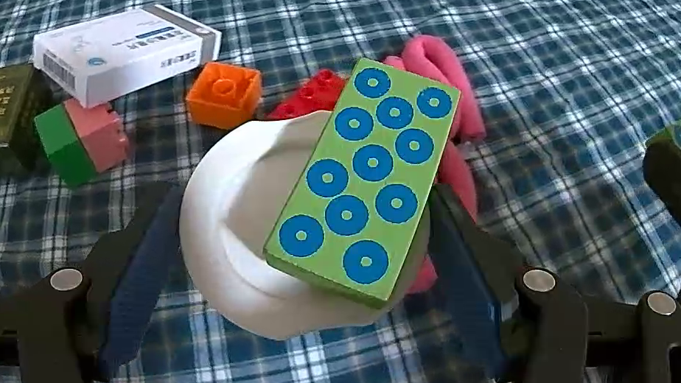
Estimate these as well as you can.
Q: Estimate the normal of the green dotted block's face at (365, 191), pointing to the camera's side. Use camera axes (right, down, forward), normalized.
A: [0.03, -0.35, -0.93]
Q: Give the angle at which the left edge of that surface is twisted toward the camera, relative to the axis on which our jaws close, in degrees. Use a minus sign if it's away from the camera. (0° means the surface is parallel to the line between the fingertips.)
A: -3
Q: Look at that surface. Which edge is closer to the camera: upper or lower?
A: Lower
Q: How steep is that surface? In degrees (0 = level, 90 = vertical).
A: 10°
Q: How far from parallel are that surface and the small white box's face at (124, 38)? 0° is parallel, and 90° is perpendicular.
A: 31°
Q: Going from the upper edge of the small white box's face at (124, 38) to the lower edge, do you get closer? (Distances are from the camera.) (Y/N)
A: Y
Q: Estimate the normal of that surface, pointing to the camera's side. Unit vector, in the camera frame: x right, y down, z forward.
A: [0.23, -0.74, -0.63]
